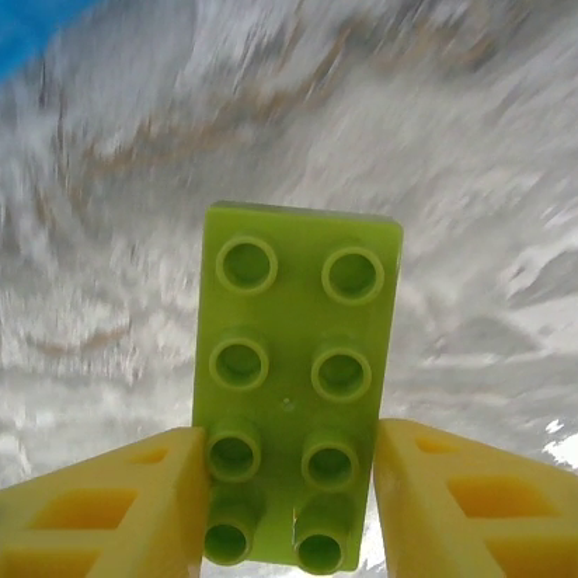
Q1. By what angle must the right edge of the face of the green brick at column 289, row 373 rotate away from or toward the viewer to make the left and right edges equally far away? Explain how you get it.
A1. Normal (right, down, forward): (-0.09, 0.22, -0.97)
Result: Turn it 5 deg away from the viewer.

